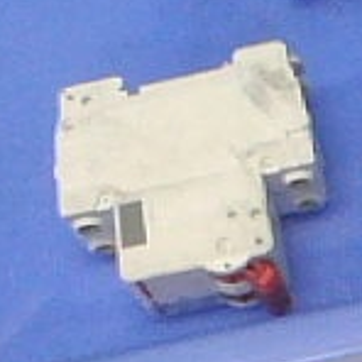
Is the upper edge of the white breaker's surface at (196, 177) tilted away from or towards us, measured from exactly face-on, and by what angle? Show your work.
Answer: Normal (right, down, forward): [-0.22, -0.39, -0.89]
Result: 24° away from us
